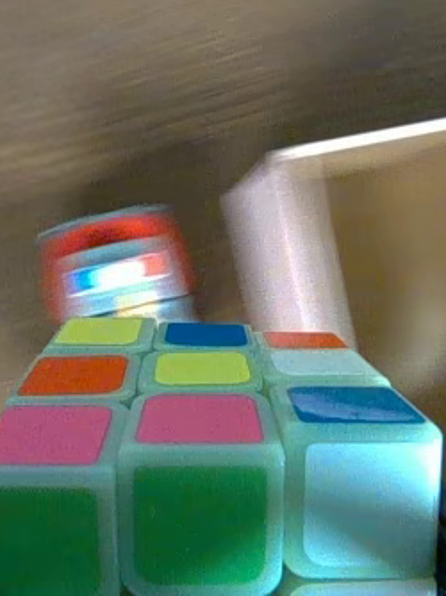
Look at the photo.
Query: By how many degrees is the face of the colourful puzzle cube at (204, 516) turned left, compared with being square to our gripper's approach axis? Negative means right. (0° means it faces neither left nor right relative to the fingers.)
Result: -2
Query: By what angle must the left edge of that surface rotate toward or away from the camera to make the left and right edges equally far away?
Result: turn it away from the camera by 2 degrees
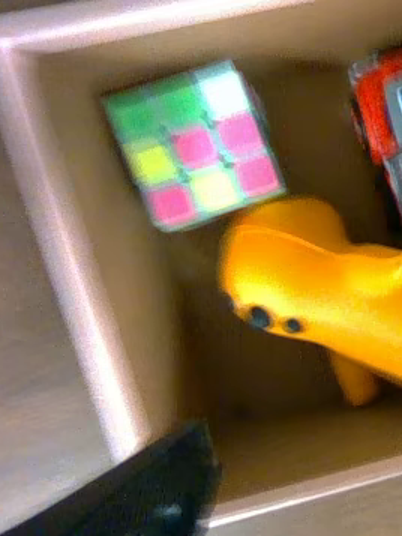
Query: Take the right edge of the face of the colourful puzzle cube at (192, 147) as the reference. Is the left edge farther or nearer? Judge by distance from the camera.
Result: farther
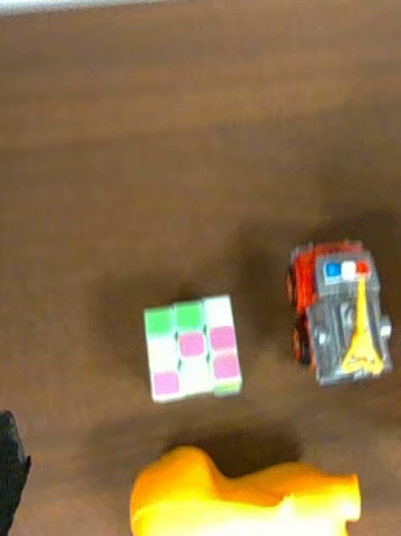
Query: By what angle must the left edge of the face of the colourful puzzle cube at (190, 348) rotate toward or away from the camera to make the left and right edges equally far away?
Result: turn it toward the camera by 5 degrees
